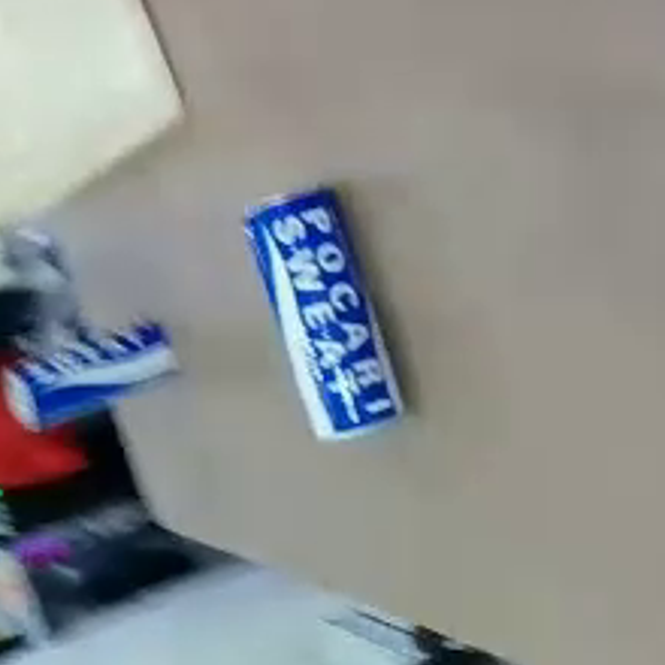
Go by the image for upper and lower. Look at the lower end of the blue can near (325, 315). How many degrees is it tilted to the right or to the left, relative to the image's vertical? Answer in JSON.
{"direction": "right", "degrees": 18}

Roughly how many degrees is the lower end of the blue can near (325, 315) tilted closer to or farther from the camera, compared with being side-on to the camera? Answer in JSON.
{"direction": "closer", "degrees": 1}

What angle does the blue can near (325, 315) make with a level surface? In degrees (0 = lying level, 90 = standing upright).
2 degrees.

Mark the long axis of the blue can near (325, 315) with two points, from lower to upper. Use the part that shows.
(361, 434) and (285, 197)

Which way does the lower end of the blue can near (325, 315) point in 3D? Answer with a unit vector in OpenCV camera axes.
[0.29, 0.96, -0.01]

